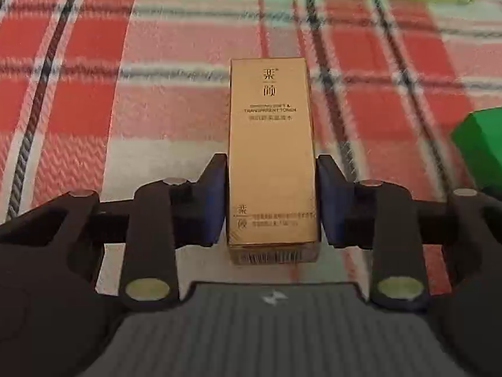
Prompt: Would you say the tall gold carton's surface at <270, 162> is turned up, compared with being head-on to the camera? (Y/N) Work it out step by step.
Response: Normal (right, down, forward): x=-0.03, y=-0.35, z=-0.94
Result: Y

